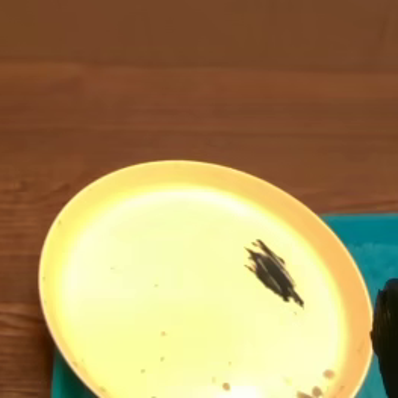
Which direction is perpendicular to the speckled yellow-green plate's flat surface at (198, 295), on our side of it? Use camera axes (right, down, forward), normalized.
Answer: (0.20, -0.70, -0.69)
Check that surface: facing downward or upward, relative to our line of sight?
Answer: Up
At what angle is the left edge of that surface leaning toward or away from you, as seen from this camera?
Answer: Toward by 14 deg
